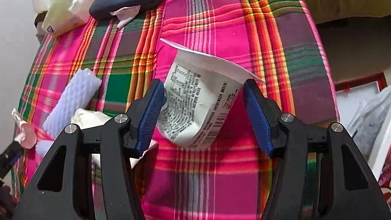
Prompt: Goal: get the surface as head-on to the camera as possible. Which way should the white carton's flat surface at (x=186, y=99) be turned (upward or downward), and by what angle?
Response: turn it 2° up

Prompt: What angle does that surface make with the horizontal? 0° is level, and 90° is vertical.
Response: 20°

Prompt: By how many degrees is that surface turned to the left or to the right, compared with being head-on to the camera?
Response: 33° left

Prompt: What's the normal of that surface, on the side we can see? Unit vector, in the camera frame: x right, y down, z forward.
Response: [-0.51, 0.09, -0.86]

